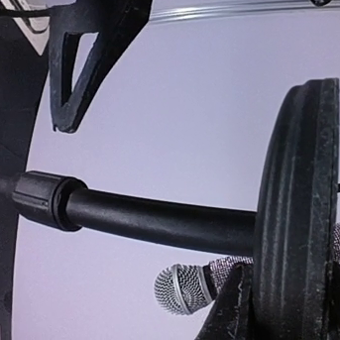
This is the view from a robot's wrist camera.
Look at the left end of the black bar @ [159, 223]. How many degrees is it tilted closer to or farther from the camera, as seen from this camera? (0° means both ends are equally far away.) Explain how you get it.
Ends: left [66, 202]; right [254, 237]
Axis, right to left (right, down, forward): (-0.88, -0.09, 0.47)
Result: 31 degrees farther from the camera
